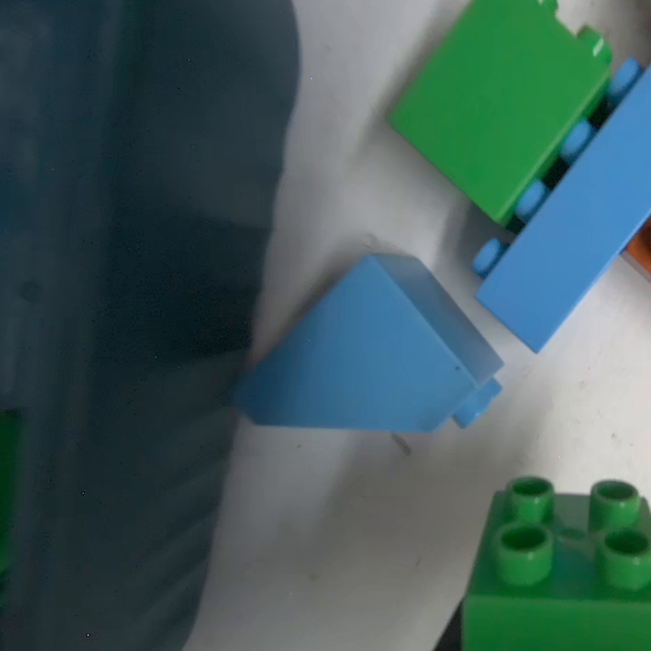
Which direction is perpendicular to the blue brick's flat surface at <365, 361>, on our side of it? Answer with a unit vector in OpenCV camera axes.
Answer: [-0.50, 0.12, -0.86]
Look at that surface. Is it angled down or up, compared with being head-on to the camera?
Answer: Down
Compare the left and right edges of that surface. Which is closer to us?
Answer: Right
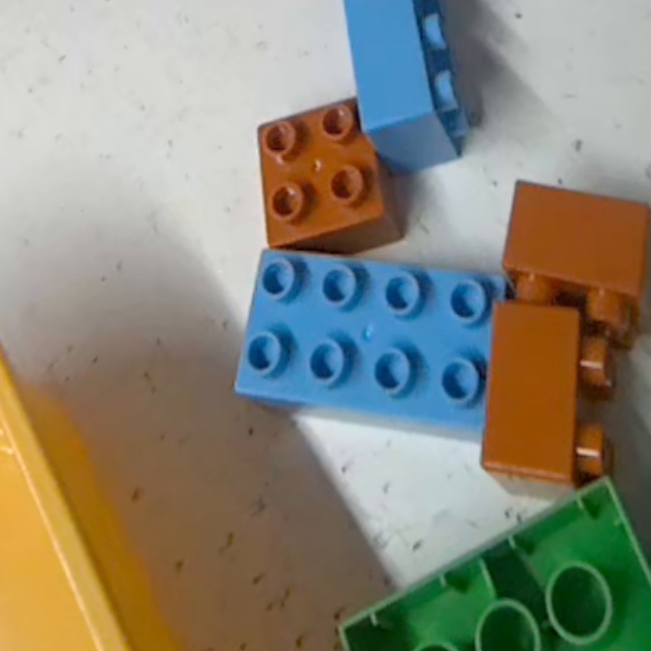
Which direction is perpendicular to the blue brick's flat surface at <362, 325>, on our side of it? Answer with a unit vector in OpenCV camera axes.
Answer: [-0.31, -0.26, -0.92]
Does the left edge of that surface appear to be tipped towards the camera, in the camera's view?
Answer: No
